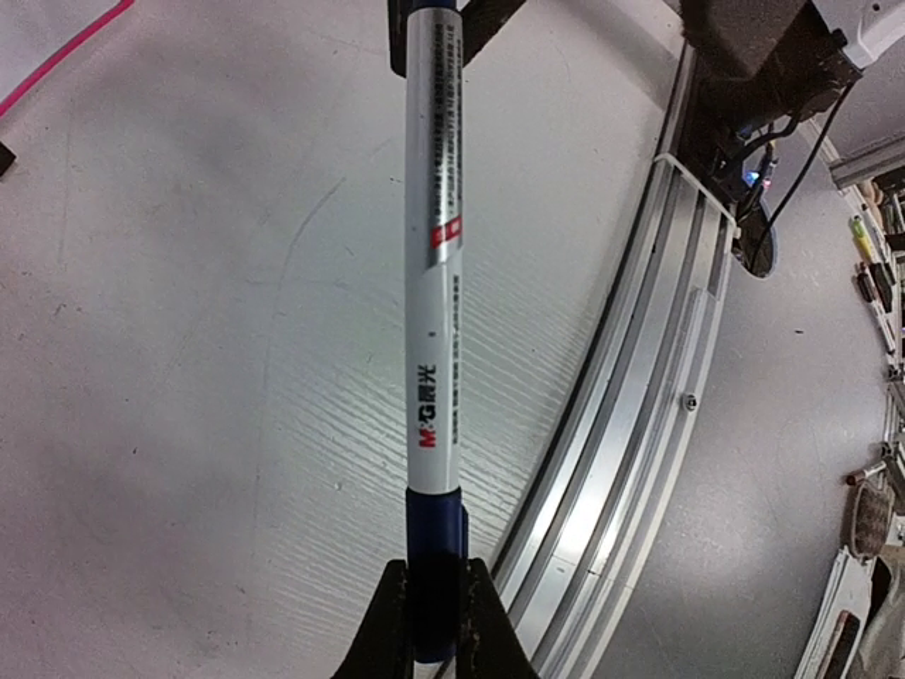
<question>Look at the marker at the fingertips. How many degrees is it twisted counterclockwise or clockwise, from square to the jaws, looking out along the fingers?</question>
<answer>1 deg CW</answer>
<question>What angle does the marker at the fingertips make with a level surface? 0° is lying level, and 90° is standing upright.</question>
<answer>14 deg</answer>
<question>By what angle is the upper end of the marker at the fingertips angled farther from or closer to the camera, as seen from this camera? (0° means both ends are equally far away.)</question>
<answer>6 deg closer</answer>
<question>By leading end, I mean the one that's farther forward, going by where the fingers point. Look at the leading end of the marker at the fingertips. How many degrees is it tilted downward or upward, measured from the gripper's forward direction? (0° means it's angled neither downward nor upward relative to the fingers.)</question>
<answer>68 deg up</answer>
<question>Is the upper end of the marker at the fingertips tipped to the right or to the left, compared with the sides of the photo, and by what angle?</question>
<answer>0 deg</answer>
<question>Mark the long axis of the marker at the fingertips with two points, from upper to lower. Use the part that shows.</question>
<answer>437,0 and 434,662</answer>
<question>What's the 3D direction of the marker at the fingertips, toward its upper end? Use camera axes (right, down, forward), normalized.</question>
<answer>(0.01, -1.00, -0.08)</answer>
